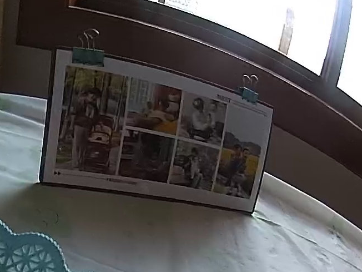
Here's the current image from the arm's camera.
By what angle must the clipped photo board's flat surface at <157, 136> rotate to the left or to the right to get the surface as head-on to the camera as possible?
Turn it to the left by 25°.
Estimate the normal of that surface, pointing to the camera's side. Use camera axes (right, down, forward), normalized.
[0.48, 0.13, -0.87]
